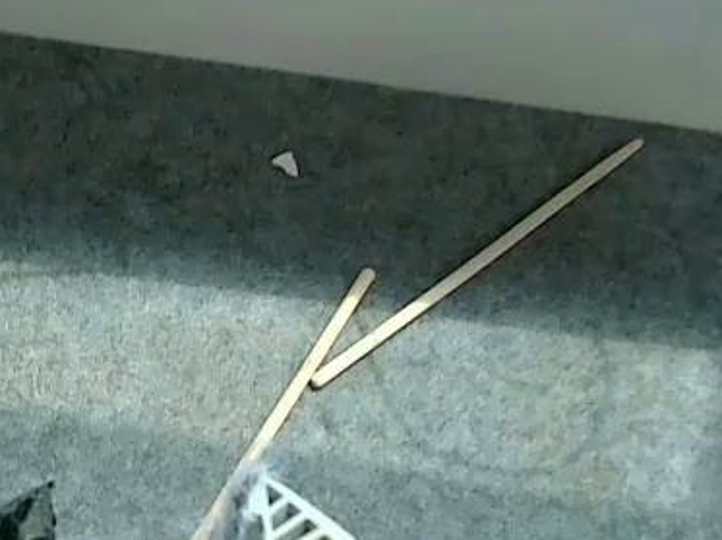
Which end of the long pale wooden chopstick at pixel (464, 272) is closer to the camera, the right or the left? left
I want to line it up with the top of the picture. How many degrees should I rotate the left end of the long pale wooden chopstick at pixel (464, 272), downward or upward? turn it 37 degrees up
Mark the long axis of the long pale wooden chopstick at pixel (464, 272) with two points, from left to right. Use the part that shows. (312, 385) and (642, 140)
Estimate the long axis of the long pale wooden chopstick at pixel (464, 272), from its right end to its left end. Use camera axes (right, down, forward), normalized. [-0.68, 0.50, -0.54]
